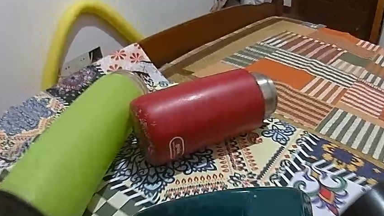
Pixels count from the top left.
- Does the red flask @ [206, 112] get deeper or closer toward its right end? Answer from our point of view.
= deeper
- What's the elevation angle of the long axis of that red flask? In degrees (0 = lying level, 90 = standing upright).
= 2°
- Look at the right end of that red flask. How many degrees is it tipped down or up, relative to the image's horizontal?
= 20° up
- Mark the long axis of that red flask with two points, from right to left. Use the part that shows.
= [275, 89] and [137, 138]
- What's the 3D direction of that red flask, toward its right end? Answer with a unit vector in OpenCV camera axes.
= [0.90, -0.32, 0.31]
